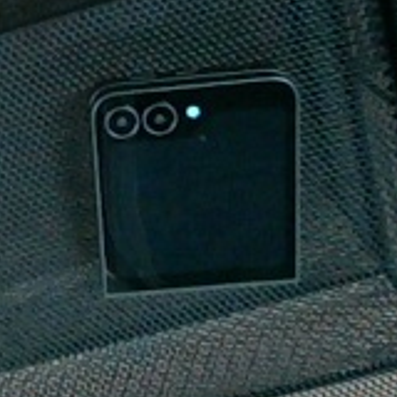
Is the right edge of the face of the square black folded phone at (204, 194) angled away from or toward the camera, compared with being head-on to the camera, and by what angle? 11 degrees away from the camera
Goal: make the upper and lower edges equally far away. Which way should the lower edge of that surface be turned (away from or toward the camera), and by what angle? Turn it 27 degrees toward the camera
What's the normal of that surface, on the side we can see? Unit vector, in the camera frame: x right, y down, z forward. [0.16, 0.46, -0.88]
